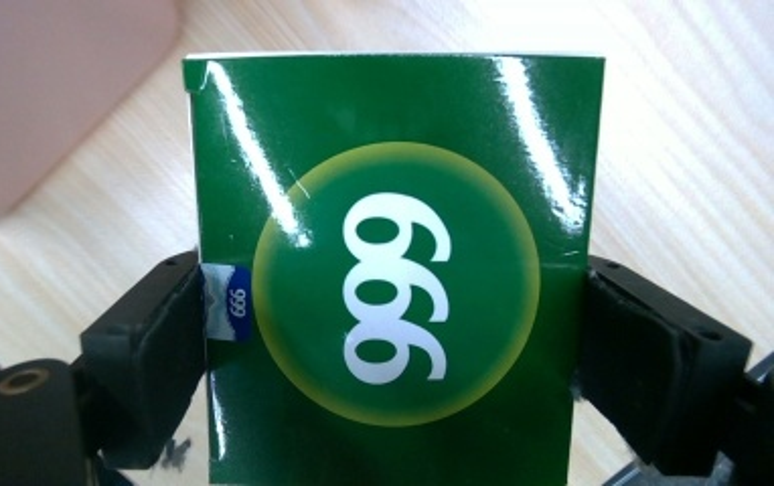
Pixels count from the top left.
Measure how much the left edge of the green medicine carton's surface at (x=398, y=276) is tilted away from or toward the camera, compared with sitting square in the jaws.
away by 3°
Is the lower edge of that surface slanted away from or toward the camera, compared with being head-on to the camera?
away
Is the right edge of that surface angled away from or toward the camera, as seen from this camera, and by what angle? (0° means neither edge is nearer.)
away by 5°
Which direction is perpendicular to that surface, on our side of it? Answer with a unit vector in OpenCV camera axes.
(0.06, 0.15, -0.99)
